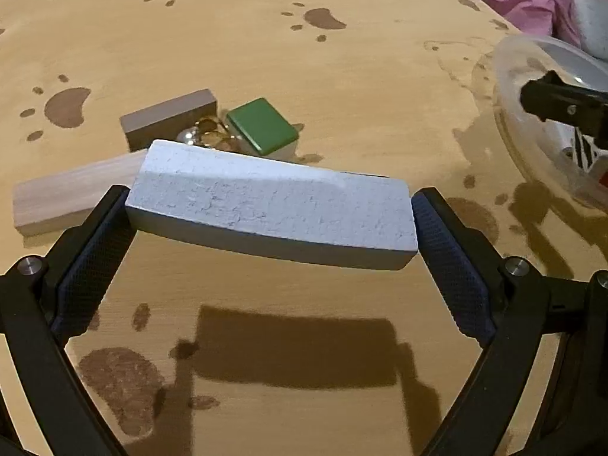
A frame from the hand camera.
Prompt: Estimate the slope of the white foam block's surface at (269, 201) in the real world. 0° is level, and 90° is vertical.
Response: 2°

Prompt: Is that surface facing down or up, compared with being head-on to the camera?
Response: up

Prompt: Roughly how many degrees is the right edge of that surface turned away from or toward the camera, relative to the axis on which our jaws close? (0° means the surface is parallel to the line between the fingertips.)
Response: 5° away from the camera

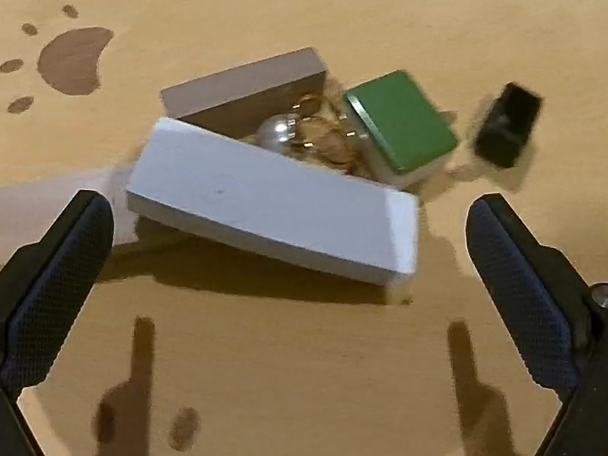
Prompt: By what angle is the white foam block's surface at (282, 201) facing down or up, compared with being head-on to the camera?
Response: 24° up

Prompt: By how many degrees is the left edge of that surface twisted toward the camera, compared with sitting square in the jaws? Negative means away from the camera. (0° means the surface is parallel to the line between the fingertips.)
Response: 14

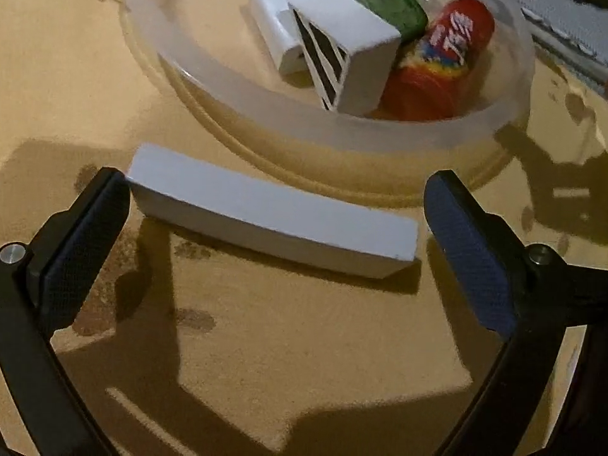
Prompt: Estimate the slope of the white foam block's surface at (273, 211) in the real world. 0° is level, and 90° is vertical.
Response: 2°

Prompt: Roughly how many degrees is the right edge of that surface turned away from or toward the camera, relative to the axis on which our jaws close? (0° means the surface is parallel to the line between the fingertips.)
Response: 7° away from the camera

